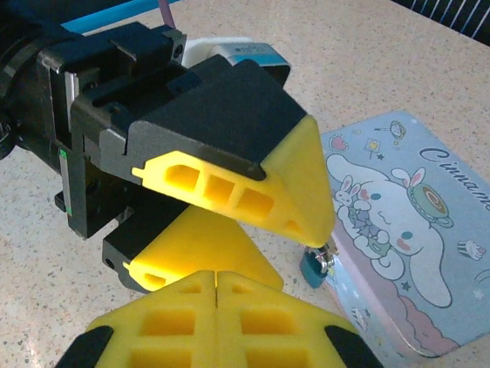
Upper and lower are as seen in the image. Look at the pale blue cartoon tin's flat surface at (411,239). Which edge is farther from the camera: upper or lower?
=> Upper
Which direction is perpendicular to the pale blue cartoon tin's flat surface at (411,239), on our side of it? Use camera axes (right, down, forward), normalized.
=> (0.00, -0.57, -0.82)
